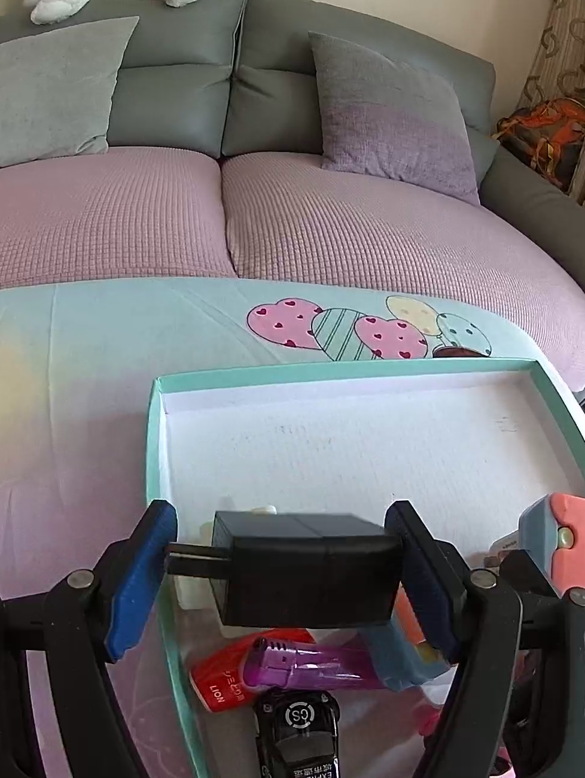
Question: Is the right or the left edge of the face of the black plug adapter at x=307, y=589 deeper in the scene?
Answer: right

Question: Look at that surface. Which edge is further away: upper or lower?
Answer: lower

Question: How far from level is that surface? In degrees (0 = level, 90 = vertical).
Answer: 43°

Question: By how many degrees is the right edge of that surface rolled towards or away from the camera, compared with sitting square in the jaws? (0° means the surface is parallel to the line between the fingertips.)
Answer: 4° away

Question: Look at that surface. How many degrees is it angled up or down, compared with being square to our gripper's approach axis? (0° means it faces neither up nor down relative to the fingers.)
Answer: 8° up

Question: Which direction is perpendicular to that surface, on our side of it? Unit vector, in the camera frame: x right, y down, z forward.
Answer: x=0.12, y=0.07, z=-0.99

